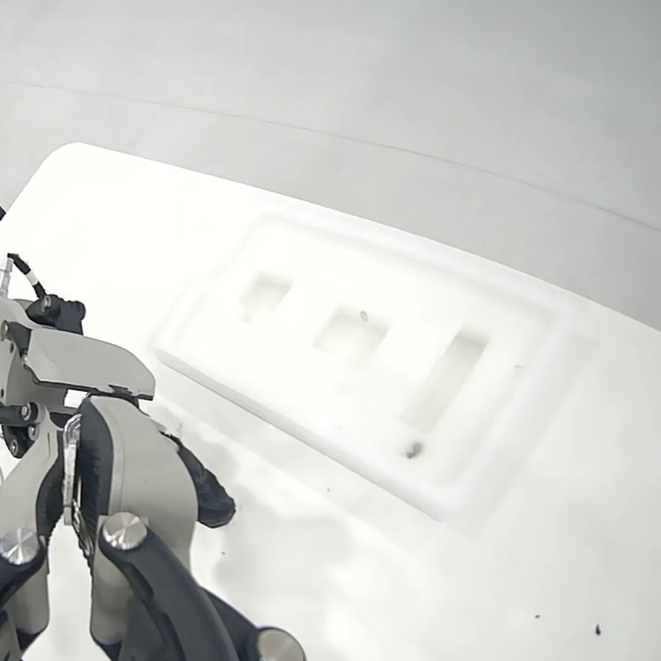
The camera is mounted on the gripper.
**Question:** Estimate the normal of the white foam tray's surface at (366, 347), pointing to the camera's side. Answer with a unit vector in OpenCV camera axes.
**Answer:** x=0.07, y=-0.48, z=-0.87

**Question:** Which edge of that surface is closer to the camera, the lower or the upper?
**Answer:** The lower edge

